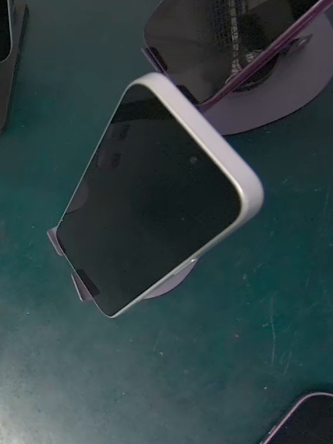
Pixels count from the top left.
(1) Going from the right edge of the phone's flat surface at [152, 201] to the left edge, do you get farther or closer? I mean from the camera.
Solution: farther
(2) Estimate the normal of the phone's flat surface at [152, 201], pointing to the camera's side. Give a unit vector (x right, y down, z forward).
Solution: (-0.75, 0.37, -0.55)
